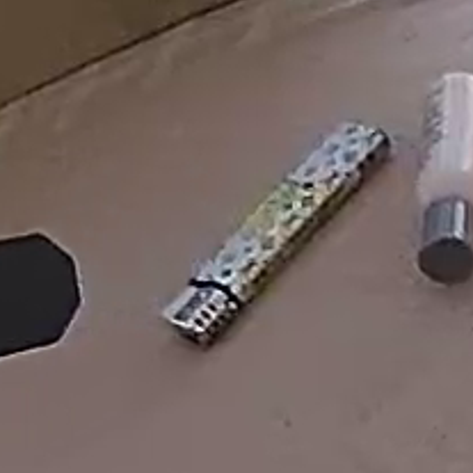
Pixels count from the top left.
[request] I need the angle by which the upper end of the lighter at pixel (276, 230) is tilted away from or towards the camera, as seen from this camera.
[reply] 15 deg away from the camera
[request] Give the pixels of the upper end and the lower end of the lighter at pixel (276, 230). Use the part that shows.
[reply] (379, 125) and (178, 337)
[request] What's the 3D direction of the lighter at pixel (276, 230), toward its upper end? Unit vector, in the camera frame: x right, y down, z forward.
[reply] [0.68, -0.69, 0.24]
